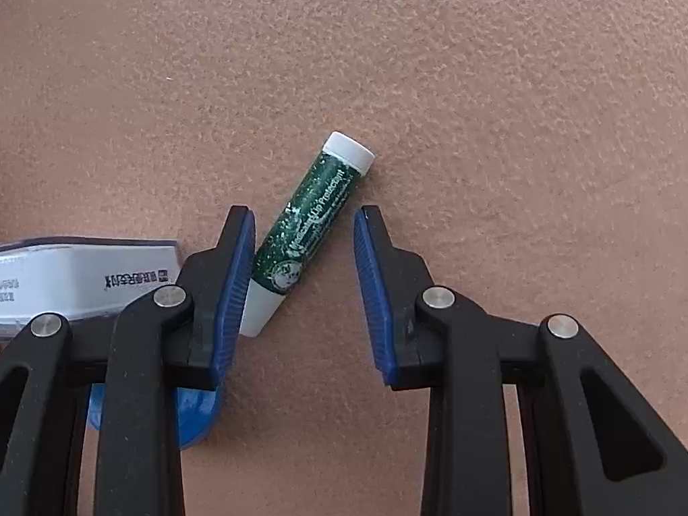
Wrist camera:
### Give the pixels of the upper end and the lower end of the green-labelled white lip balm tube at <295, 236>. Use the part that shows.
<349, 137> and <240, 333>

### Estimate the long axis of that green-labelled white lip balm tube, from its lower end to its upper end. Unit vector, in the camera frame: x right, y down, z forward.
[0.48, -0.87, -0.14]

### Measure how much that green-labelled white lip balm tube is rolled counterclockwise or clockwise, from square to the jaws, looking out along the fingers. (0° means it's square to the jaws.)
30° clockwise

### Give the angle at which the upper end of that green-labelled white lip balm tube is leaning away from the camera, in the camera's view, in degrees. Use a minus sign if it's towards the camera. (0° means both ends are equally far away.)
-9

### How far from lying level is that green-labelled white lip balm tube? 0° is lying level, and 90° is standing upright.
1°

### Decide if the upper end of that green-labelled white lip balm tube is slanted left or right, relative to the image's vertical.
right

